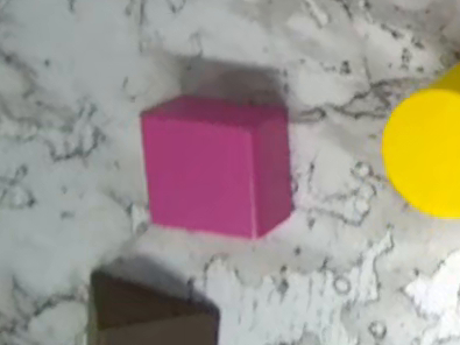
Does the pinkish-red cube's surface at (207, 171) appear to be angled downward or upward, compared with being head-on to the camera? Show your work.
Normal (right, down, forward): (-0.57, 0.34, -0.75)
Result: down
